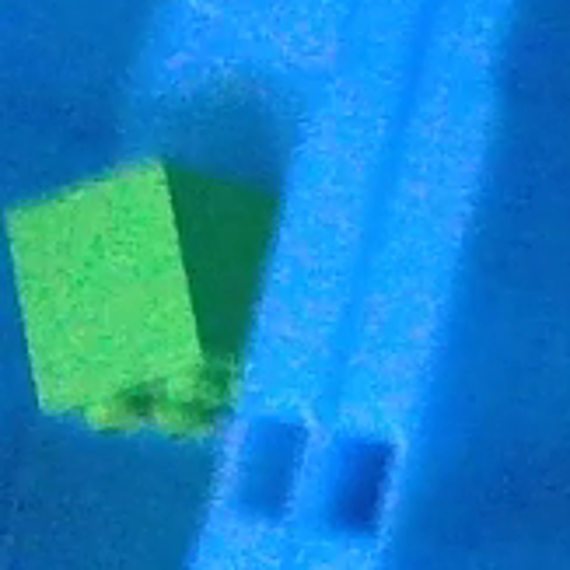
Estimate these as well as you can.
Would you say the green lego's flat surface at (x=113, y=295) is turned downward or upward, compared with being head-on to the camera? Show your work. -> Normal (right, down, forward): (-0.59, -0.14, -0.80)
Result: up
